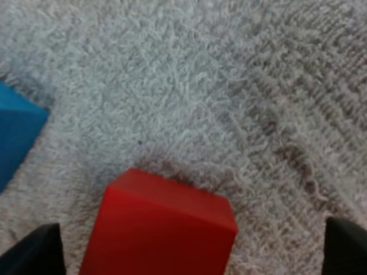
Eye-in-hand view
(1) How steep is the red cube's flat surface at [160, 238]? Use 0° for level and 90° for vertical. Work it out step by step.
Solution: Normal (right, down, forward): (0.10, 0.01, -0.99)
Up: (-0.05, 0.09, -0.99)
Result: 10 degrees
